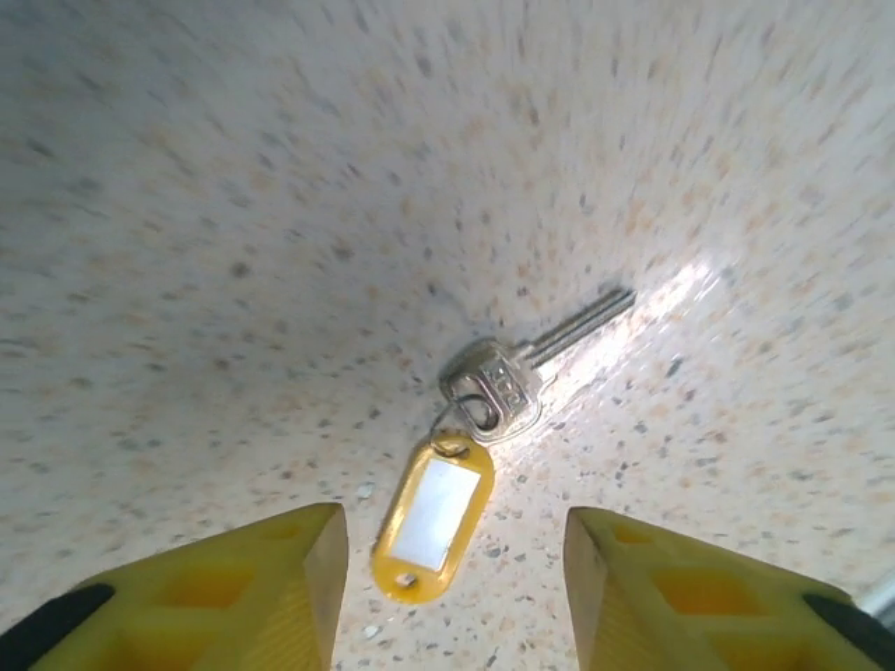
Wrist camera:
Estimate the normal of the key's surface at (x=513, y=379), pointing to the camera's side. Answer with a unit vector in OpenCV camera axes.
x=0.10, y=0.19, z=-0.98
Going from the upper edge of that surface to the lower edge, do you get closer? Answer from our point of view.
no
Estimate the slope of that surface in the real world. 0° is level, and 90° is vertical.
1°
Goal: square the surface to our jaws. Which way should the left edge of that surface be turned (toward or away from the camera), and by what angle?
turn it 7° away from the camera
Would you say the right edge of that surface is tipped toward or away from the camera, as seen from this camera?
away from the camera
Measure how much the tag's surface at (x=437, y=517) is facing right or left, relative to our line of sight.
3° right
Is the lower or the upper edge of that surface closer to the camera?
the upper edge
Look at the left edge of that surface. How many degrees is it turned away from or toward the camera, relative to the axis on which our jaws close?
5° toward the camera
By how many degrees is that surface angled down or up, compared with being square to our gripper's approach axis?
17° up
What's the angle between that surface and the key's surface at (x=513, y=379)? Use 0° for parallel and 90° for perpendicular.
3°
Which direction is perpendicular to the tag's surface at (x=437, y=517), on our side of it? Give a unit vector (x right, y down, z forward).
x=0.06, y=0.18, z=-0.98
